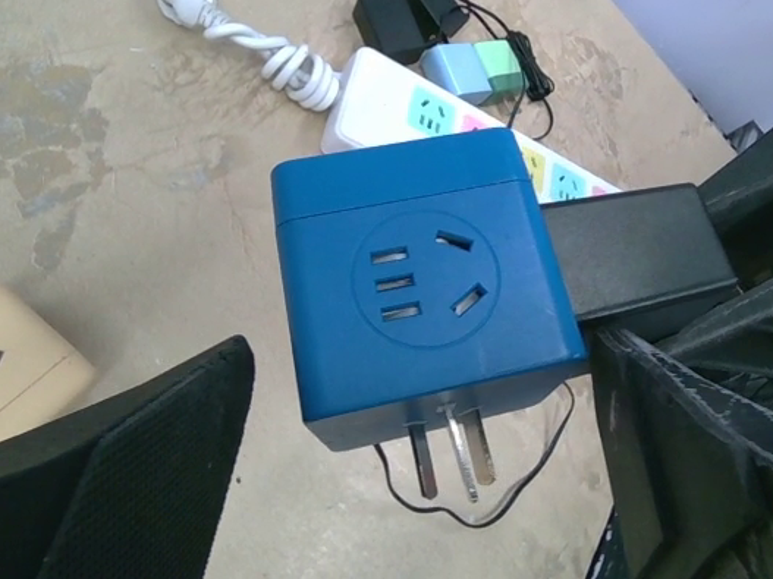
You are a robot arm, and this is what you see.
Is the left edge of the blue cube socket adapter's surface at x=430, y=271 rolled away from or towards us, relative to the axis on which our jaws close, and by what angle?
4° towards
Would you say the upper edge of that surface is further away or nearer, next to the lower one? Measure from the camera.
Further away
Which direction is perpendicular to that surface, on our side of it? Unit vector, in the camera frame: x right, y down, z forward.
[-0.03, -0.31, -0.95]
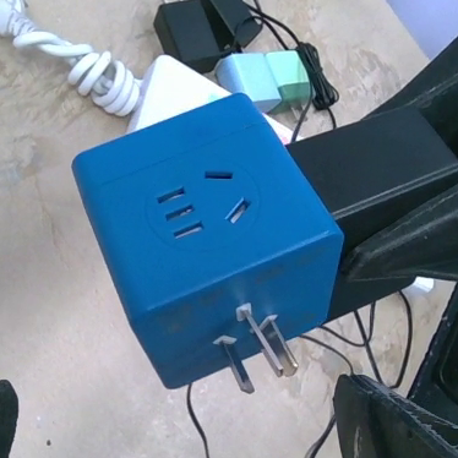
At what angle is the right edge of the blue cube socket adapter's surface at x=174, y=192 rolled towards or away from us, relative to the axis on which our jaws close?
4° towards
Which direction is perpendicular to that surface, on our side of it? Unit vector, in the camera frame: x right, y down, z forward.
[-0.03, -0.56, -0.83]
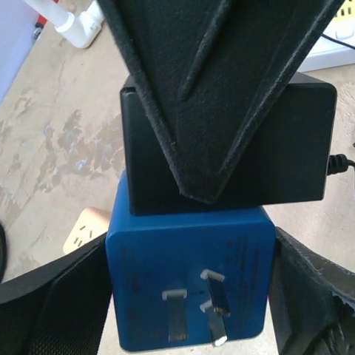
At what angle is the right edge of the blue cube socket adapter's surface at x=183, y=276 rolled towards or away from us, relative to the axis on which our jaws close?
7° away
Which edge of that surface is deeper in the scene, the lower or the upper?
Lower
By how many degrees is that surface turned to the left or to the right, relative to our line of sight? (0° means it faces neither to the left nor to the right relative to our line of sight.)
4° right
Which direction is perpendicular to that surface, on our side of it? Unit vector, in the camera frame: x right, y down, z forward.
[0.03, 0.36, -0.93]
